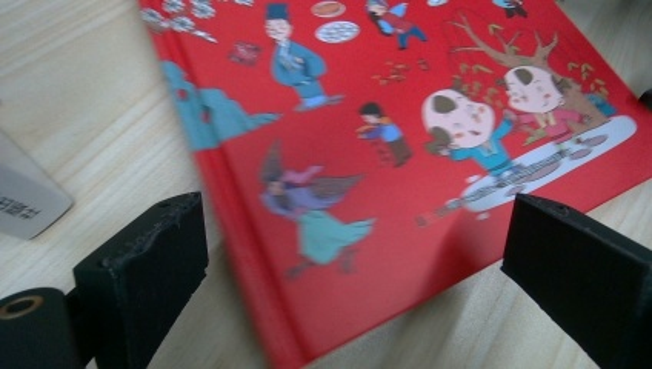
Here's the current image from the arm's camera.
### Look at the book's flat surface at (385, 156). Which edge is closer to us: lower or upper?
lower

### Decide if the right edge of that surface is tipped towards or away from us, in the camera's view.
away

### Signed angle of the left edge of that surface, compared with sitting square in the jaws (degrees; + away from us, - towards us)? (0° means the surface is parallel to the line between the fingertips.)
-6

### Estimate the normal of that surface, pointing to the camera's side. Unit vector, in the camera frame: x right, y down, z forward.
x=0.11, y=-0.35, z=-0.93

